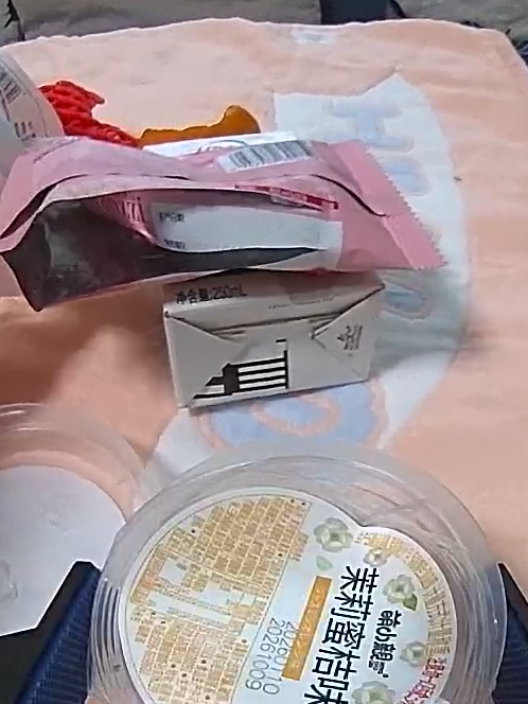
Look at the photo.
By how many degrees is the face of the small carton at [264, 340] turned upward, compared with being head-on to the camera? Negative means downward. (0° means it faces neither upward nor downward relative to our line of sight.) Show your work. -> Normal (right, down, forward): [0.20, 0.67, -0.72]
Result: -42
